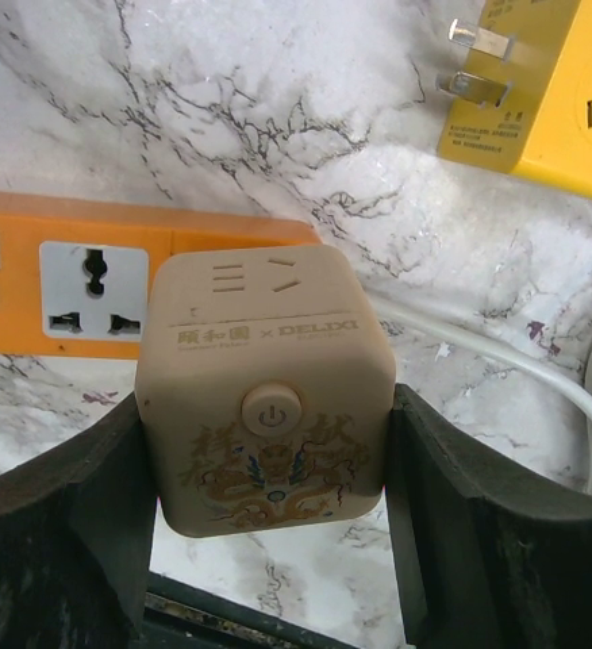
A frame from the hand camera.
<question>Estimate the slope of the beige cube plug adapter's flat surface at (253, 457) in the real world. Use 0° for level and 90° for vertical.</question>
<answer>4°</answer>
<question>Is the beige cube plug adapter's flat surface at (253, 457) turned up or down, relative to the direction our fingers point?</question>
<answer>up</answer>
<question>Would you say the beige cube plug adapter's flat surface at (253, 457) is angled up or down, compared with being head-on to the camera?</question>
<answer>down</answer>
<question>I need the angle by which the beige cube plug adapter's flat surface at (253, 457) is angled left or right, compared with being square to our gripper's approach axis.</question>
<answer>right by 9°</answer>
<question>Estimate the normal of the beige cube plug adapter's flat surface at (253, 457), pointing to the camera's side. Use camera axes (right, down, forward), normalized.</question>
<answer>(0.13, 0.45, -0.88)</answer>
